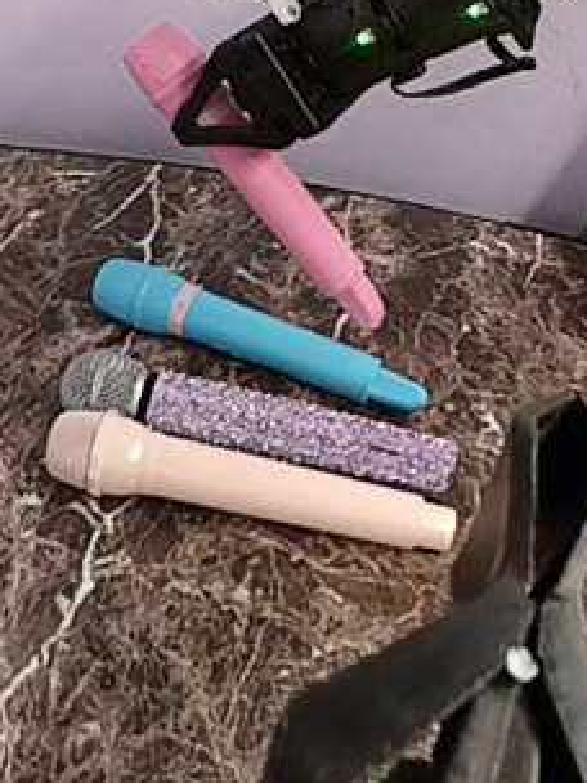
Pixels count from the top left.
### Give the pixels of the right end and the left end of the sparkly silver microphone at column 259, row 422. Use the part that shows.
column 454, row 474 and column 63, row 374

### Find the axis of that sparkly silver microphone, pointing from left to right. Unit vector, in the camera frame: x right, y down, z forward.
x=0.97, y=0.25, z=-0.04

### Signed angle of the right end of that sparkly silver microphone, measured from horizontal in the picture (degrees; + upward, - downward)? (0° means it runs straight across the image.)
-14

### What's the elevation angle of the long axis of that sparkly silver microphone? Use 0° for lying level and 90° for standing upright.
3 degrees.

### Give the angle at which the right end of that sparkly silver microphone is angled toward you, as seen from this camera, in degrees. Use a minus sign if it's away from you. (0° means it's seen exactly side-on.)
4

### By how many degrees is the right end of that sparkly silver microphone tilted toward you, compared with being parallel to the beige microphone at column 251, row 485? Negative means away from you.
3

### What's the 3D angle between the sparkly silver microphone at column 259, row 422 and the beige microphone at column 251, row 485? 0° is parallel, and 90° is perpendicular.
3 degrees.

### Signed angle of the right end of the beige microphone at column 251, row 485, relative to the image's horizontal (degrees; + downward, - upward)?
12

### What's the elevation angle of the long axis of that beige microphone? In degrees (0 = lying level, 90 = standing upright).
4 degrees.

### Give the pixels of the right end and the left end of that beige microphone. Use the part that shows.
column 454, row 531 and column 48, row 441

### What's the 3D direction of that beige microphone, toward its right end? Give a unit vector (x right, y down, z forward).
x=0.98, y=0.22, z=0.01

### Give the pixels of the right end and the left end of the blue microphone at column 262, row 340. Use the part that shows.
column 428, row 403 and column 95, row 281

